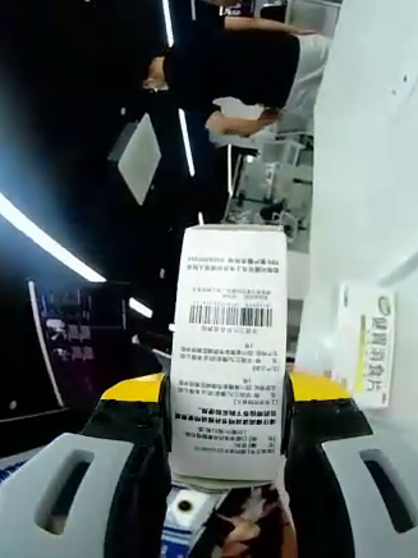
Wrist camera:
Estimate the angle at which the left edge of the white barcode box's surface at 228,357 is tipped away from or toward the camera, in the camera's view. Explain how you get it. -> Normal (right, down, forward): [-0.10, -0.34, -0.93]
Result: away by 2°
